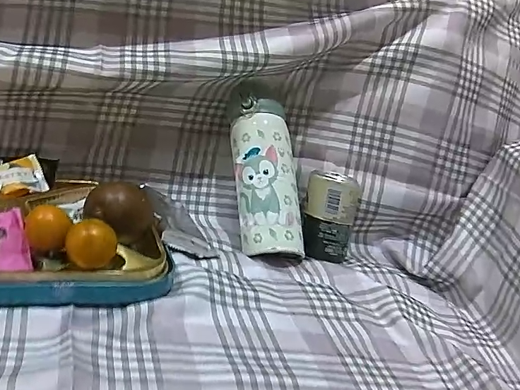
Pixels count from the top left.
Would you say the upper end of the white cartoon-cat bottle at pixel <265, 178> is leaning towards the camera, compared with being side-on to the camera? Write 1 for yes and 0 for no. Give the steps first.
Ends: upper <252, 99>; lower <275, 258>
Axis, lower to upper (right, down, forward): x=-0.09, y=-0.93, z=0.35
Result: 0
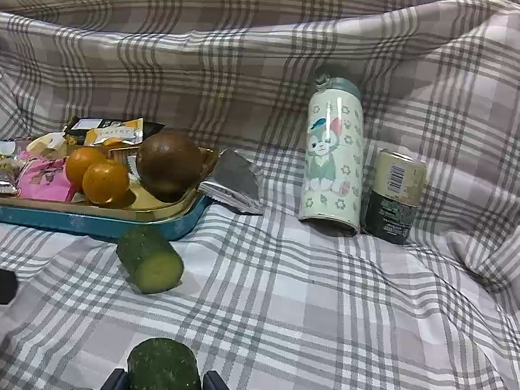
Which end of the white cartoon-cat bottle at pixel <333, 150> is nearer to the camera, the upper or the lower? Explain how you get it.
Ends: upper <333, 74>; lower <327, 226>
Axis, lower to upper (right, down, forward): x=0.15, y=-0.94, z=0.32
Result: The lower end
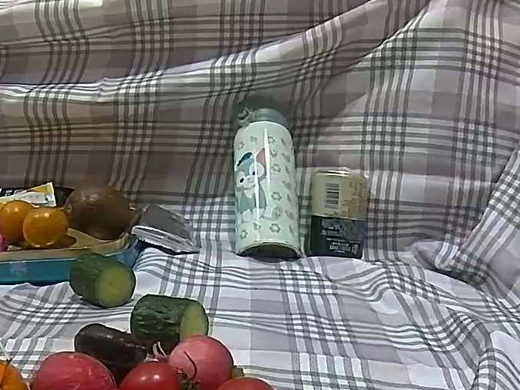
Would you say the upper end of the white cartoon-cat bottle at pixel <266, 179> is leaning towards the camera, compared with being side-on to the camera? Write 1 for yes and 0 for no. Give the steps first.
Ends: upper <260, 99>; lower <270, 259>
Axis, lower to upper (right, down, forward): x=-0.04, y=-0.84, z=0.54
Result: 0
